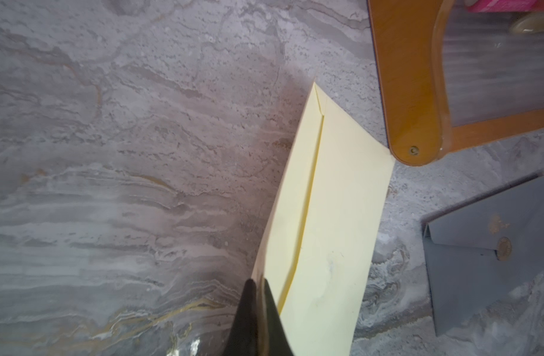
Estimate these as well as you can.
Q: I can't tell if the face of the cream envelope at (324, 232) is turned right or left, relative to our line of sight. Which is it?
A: Right
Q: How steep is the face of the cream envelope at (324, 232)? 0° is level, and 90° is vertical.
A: 2°
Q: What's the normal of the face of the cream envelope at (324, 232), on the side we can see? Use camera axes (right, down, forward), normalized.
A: [0.39, 0.02, -0.92]
